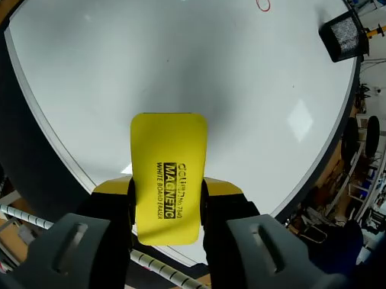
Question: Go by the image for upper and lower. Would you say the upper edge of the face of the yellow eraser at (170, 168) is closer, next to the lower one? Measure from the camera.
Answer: Yep.

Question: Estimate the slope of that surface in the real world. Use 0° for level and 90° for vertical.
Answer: 4°.

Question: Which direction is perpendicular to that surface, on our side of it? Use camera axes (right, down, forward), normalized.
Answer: (0.18, 0.14, -0.97)

